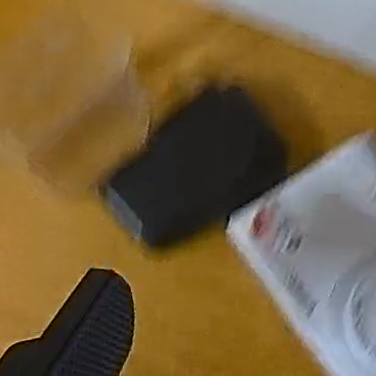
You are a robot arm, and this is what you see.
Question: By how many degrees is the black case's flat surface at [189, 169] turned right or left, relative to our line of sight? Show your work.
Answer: Normal (right, down, forward): (-0.04, -0.17, -0.99)
Result: 2 degrees left

